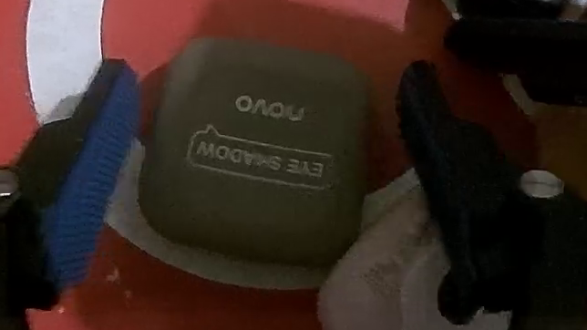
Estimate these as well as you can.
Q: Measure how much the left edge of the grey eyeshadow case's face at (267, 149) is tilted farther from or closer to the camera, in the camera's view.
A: closer by 4 deg
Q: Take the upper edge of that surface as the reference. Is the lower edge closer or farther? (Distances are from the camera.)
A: closer
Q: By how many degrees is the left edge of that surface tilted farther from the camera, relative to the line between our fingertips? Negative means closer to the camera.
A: -3
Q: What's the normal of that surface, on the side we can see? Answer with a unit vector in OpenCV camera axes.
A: [0.12, -0.12, -0.99]
